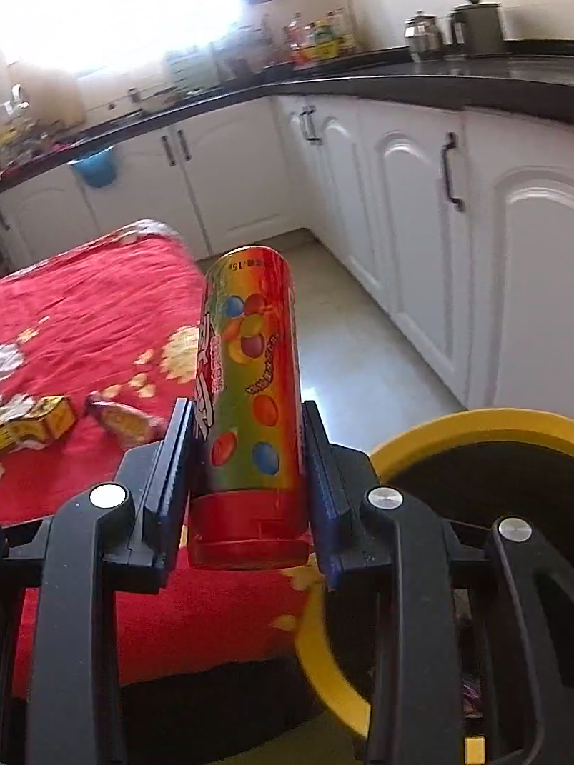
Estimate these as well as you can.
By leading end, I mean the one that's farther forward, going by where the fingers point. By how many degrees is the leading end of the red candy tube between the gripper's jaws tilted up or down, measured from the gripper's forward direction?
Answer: 39 degrees up.
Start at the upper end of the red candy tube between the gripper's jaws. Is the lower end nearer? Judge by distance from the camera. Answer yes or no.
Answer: Yes.
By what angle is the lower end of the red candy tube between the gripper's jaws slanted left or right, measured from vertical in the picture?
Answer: 0 degrees.
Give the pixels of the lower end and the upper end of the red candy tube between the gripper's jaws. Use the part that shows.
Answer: (248, 570) and (249, 246)
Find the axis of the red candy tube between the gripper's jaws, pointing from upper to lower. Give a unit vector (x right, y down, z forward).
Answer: [0.04, 0.89, -0.45]
